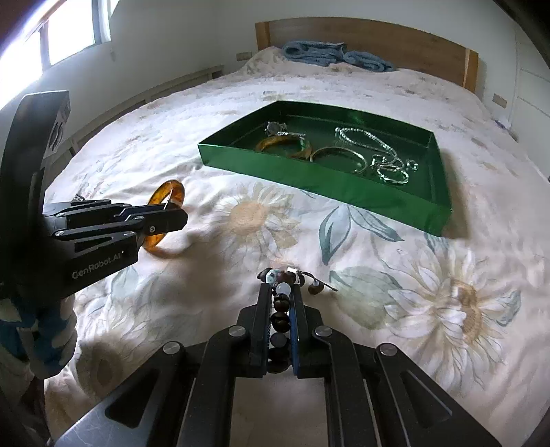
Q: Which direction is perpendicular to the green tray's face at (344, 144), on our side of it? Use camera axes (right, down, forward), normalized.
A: (-0.08, -0.69, -0.72)
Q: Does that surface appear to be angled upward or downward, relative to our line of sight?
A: Upward.
